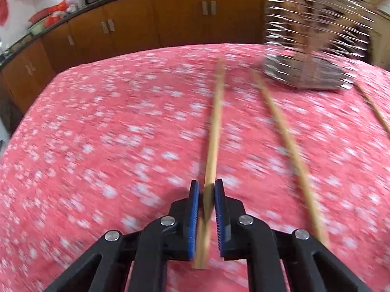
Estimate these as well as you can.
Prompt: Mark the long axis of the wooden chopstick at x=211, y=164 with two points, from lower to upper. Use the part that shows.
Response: x=199, y=269 and x=221, y=59

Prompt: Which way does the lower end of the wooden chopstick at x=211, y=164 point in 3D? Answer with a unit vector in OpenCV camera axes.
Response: x=-0.14, y=0.80, z=-0.59

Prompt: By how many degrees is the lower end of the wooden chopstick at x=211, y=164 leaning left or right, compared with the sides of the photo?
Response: 6 deg left

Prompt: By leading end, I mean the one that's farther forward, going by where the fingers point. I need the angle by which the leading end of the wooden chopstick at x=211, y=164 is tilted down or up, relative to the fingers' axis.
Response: 36 deg up

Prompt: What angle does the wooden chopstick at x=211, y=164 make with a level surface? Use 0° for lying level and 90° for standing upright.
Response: 0 deg

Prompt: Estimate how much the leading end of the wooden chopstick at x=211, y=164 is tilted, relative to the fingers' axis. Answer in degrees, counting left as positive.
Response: -7

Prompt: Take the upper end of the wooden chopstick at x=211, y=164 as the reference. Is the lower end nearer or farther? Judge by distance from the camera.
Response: nearer

